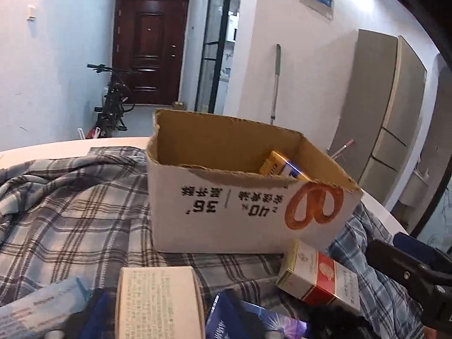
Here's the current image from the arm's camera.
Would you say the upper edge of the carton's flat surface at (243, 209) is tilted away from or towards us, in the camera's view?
Towards
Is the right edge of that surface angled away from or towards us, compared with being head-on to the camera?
Away
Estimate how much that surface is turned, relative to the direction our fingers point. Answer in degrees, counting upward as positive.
-30
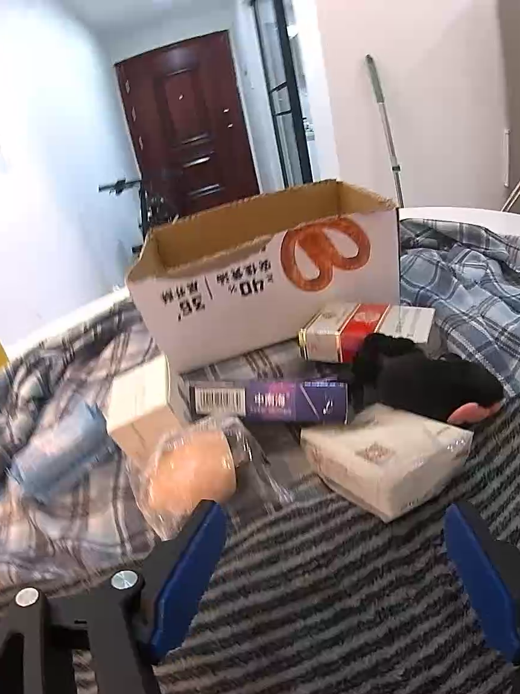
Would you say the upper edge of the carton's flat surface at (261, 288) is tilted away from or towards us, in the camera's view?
Towards
